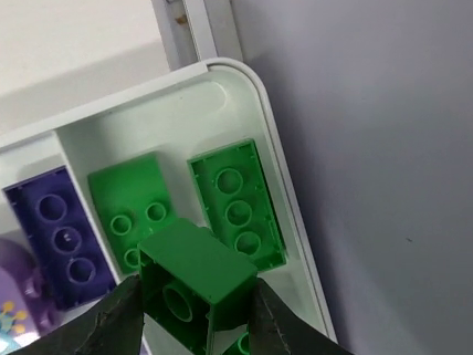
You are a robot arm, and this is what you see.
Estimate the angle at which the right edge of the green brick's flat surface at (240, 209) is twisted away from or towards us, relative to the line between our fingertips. 5 degrees away from us
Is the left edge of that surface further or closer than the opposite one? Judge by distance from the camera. closer
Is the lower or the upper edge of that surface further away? the lower edge
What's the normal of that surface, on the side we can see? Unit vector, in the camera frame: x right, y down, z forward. x=0.13, y=0.13, z=-0.98
